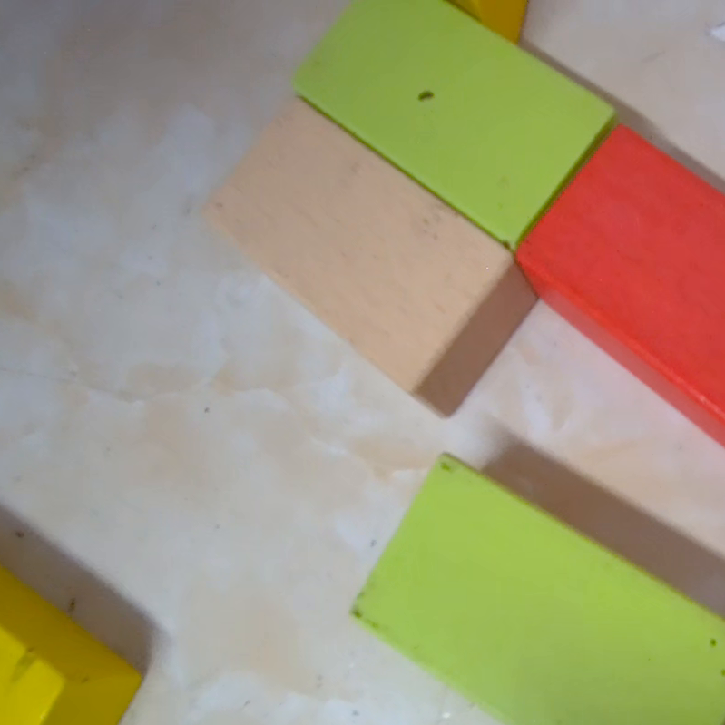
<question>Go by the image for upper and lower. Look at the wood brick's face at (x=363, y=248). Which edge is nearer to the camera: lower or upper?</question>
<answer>lower</answer>
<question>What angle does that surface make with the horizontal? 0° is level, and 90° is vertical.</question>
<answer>0 degrees</answer>
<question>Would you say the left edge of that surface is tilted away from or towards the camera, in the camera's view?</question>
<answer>away</answer>
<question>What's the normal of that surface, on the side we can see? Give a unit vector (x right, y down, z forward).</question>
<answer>[-0.51, -0.39, -0.77]</answer>
